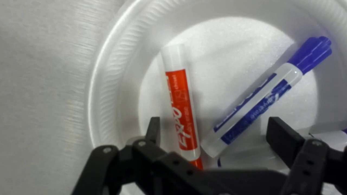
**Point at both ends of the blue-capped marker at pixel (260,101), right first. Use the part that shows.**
(328,38) and (205,151)

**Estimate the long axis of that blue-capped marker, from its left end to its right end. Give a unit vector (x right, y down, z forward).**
[0.68, -0.71, -0.19]

